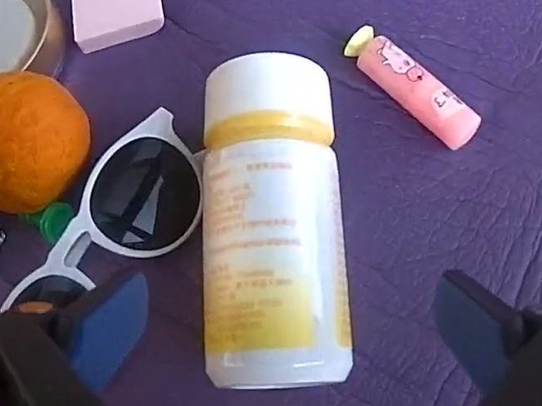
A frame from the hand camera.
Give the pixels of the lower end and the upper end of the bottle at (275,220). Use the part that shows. (283,387) and (268,52)
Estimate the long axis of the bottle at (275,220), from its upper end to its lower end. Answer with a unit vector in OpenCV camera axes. [0.04, 0.94, -0.35]
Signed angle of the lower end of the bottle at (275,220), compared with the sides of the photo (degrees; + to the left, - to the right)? -3
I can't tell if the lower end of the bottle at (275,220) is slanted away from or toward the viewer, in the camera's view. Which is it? Toward the viewer.
